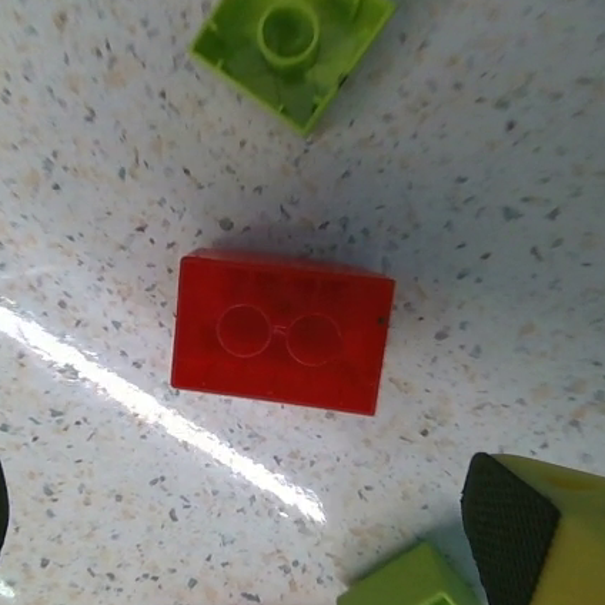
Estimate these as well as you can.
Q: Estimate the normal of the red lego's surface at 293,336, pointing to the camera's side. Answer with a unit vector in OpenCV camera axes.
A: x=-0.01, y=0.17, z=-0.99
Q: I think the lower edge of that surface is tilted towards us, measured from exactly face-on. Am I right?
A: No
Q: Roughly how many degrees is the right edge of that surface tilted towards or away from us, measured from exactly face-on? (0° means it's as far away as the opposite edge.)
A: Towards us by 1°
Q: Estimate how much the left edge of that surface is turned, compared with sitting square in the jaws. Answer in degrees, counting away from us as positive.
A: 7
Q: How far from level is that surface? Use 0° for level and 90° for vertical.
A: 2°
